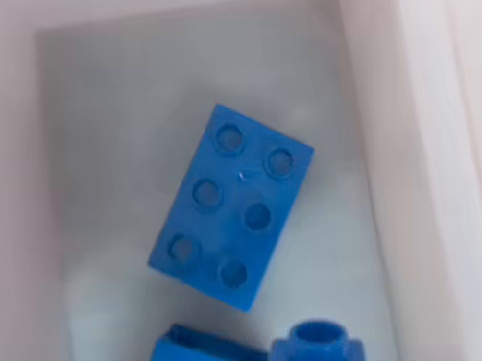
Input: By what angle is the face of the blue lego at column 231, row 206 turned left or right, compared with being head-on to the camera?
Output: 5 degrees left
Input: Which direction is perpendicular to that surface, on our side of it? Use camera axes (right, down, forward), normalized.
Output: (-0.08, -0.08, -0.99)
